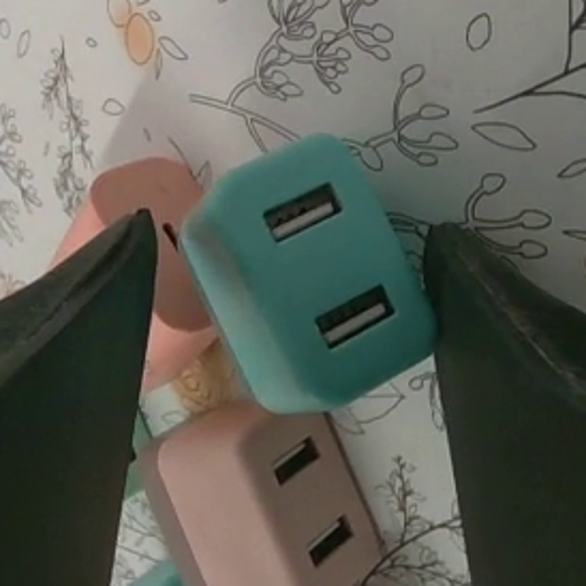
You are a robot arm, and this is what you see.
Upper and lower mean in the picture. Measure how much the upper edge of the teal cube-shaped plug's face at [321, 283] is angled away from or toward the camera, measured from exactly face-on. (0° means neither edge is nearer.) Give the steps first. Normal (right, down, forward): x=0.16, y=0.08, z=-0.98
Result: Toward by 4°.
